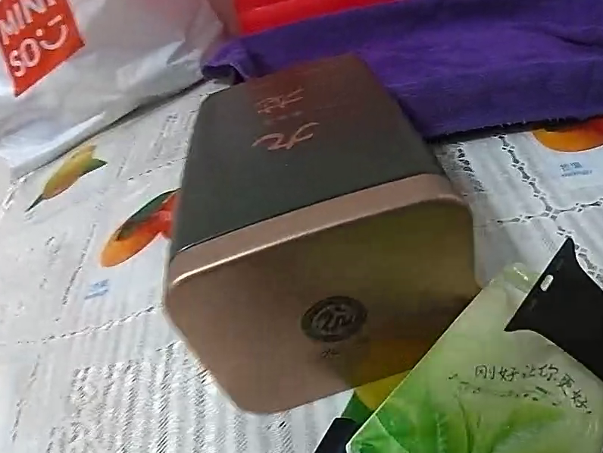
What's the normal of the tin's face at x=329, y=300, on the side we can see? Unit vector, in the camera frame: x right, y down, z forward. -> (0.12, 0.54, -0.83)
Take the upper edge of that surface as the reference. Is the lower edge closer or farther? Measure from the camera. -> farther
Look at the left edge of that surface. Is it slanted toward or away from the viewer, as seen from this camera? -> toward the viewer
